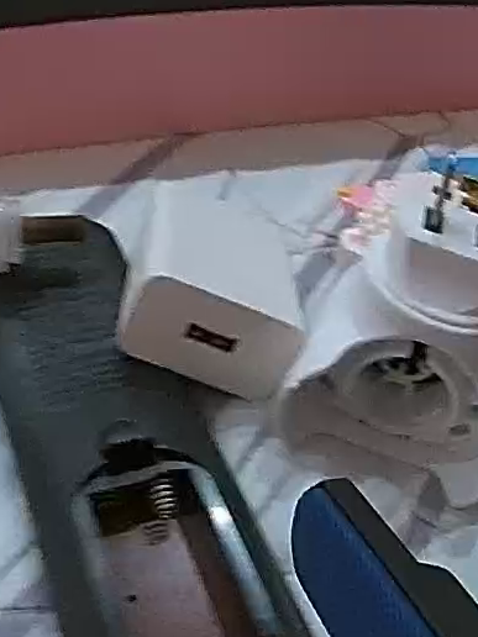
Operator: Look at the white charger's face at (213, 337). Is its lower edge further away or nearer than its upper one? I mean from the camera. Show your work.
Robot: Normal (right, down, forward): x=0.07, y=0.54, z=-0.84
Result: further away
